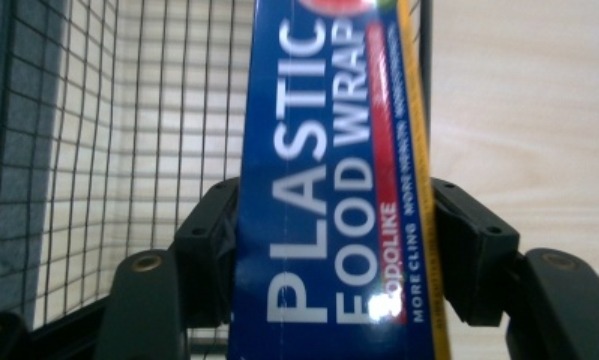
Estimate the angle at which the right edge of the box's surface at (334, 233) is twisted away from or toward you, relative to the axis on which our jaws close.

toward by 2°

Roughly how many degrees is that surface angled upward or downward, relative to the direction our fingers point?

up by 35°

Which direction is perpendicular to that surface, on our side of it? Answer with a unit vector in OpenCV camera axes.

[-0.04, -0.29, -0.96]

